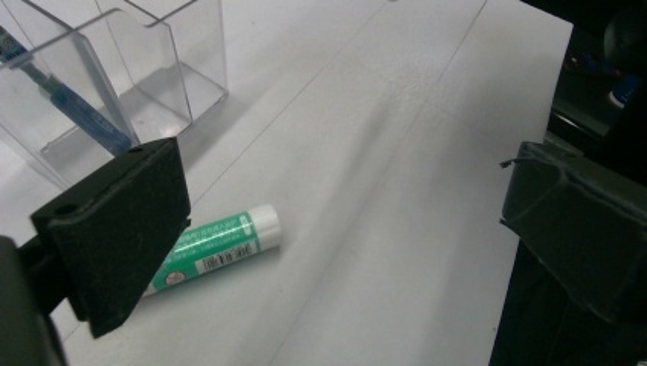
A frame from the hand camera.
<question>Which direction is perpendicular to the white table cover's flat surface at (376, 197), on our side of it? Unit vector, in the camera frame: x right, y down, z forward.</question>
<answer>[0.17, -0.49, -0.86]</answer>
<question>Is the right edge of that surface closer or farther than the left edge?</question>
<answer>Farther</answer>
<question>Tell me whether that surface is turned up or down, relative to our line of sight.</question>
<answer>Up</answer>
